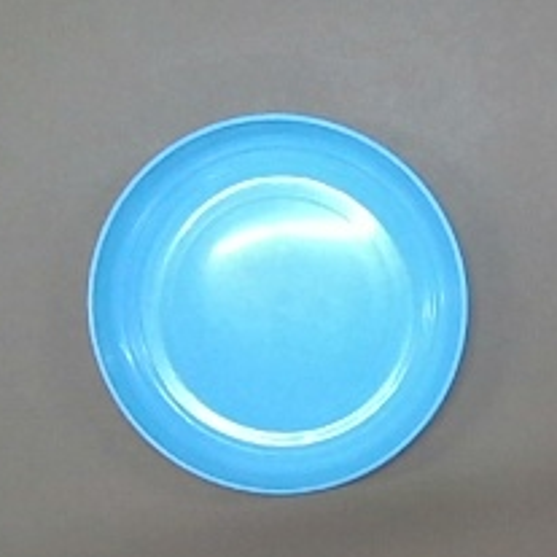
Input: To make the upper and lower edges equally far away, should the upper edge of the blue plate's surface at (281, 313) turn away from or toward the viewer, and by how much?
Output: Turn it away from the viewer by 2°
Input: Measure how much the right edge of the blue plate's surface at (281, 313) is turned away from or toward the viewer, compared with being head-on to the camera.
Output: Toward the viewer by 5°
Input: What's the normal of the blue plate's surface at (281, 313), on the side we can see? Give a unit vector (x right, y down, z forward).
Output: (-0.08, 0.00, -1.00)
